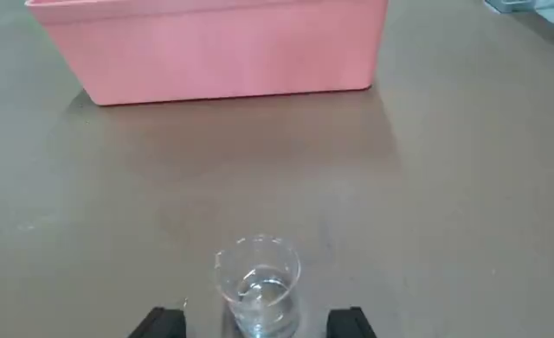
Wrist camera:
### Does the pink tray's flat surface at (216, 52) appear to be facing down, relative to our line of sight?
Yes

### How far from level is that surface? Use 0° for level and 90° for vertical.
85°

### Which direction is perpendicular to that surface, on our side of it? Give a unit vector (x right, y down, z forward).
x=-0.04, y=0.71, z=-0.70

